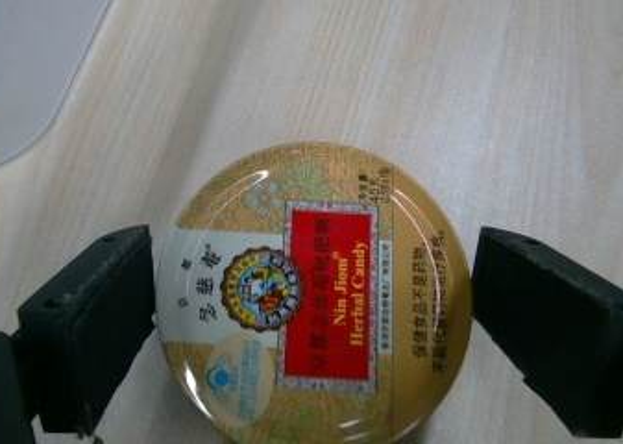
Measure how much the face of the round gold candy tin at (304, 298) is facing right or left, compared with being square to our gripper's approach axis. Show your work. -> Normal (right, down, forward): [0.09, -0.19, -0.98]
Fingers: [-0.08, -0.32, 0.95]
Result: 0 deg
